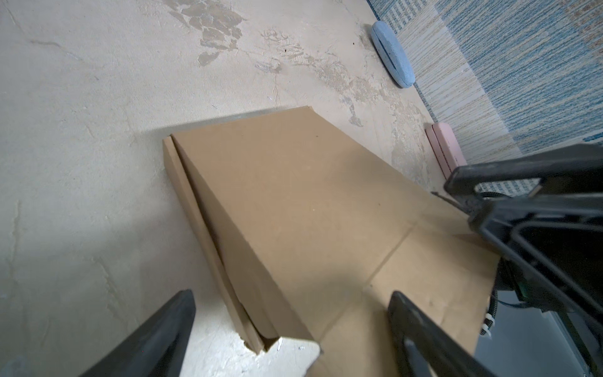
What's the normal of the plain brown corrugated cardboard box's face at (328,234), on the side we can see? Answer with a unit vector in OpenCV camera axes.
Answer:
[0.24, -0.70, -0.68]
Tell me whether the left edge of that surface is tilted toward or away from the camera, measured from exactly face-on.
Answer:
toward the camera
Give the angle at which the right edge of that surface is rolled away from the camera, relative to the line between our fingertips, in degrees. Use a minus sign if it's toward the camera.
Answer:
11
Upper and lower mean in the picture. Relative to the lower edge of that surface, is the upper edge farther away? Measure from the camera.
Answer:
yes
